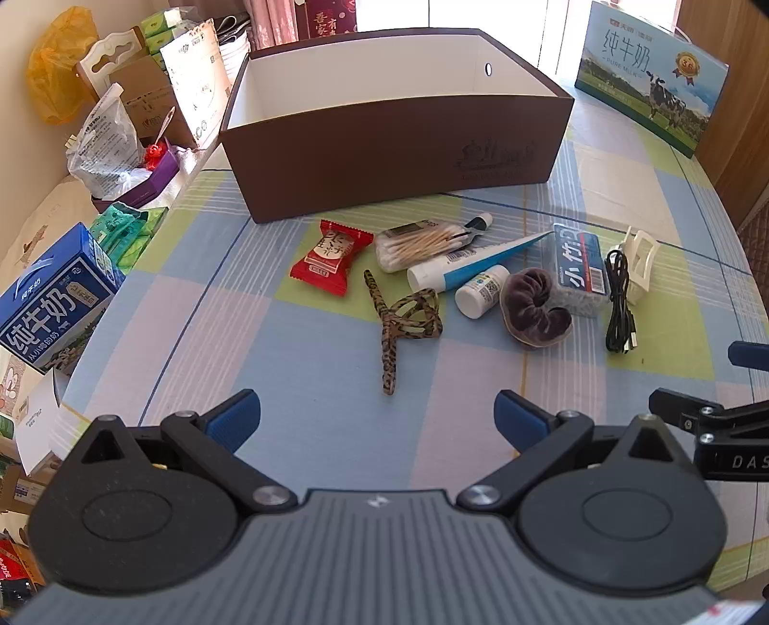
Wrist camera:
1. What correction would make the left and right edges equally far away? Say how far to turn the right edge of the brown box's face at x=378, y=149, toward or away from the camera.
Turn it 13 degrees toward the camera.
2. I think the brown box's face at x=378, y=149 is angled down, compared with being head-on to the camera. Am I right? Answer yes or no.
Yes.
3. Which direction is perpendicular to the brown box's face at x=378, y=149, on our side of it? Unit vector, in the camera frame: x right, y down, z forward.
[0.19, 0.86, -0.47]
